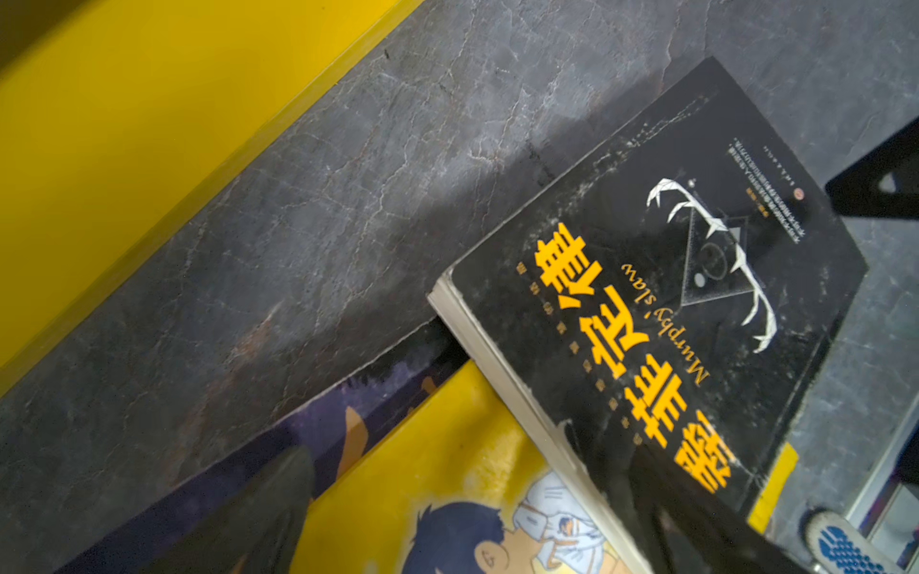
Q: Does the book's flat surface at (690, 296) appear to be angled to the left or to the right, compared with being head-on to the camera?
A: to the right
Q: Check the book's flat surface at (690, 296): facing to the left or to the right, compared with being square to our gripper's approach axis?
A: to the right
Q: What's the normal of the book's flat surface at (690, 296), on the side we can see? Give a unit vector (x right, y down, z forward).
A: (0.30, -0.21, -0.93)
